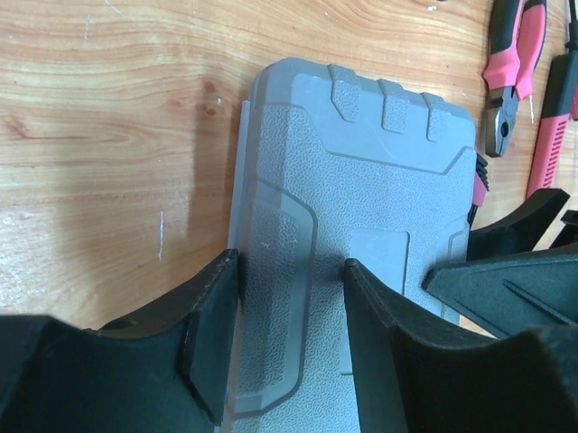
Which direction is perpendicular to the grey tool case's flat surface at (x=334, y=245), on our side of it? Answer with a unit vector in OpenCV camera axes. [0.41, 0.02, -0.91]
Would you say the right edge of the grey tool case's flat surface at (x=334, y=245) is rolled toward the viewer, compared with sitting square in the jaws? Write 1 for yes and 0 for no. 0
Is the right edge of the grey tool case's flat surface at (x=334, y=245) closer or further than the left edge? further
